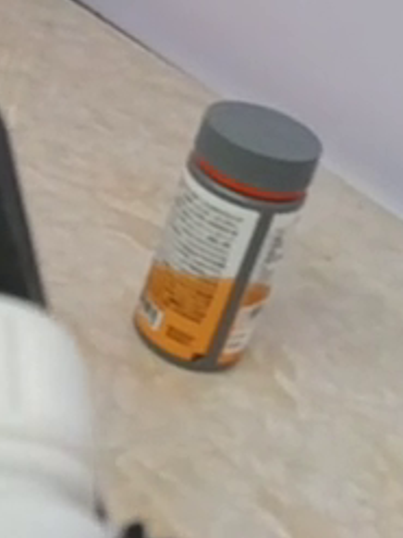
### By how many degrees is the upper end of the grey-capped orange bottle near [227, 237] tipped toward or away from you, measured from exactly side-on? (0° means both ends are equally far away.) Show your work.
Ends: upper [275, 110]; lower [177, 363]
Axis, lower to upper (right, down, forward): [0.32, -0.82, -0.47]
Result: toward by 26 degrees

